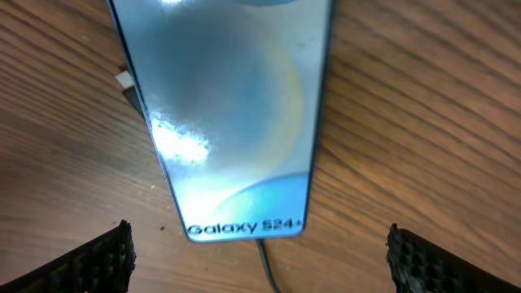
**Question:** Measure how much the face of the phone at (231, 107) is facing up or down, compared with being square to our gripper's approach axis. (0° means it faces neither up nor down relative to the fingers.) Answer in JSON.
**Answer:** {"direction": "down", "degrees": 11}

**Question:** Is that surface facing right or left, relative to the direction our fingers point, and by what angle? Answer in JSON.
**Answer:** {"direction": "right", "degrees": 3}

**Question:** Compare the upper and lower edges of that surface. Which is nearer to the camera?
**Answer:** Upper.

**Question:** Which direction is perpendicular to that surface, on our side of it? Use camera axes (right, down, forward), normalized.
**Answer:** [0.04, 0.61, -0.79]

